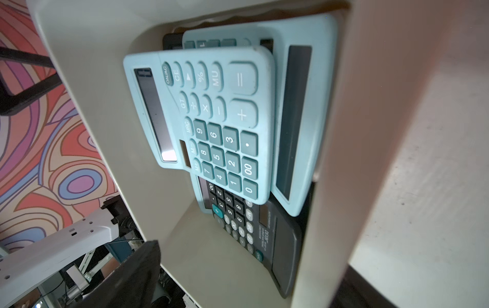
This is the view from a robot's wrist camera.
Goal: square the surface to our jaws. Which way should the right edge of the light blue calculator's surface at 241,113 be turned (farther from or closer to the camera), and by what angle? turn it 30° farther from the camera
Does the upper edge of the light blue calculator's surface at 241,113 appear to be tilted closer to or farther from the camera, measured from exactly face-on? closer to the camera
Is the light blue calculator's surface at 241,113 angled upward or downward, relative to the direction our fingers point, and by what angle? 6° downward
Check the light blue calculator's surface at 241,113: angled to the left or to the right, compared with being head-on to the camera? to the left
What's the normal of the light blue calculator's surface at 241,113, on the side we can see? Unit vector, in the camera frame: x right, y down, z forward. x=-0.49, y=0.46, z=-0.74
